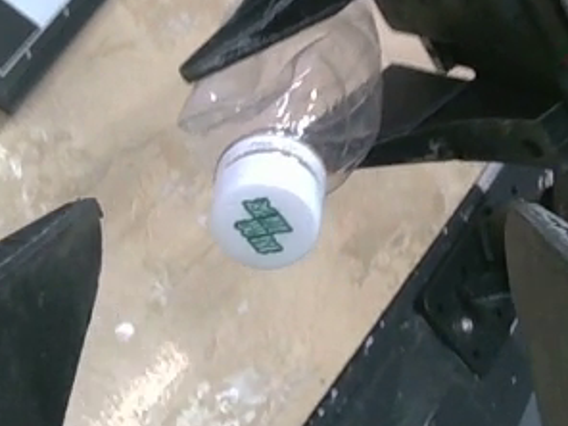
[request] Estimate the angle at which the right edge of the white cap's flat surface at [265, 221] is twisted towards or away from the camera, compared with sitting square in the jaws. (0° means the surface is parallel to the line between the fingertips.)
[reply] 1° away
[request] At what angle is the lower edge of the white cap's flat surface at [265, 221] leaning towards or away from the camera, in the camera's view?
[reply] 34° away
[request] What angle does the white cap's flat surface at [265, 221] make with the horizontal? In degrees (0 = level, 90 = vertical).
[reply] 61°
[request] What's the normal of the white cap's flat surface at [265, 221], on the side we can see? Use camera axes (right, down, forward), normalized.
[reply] (-0.03, 0.54, -0.84)
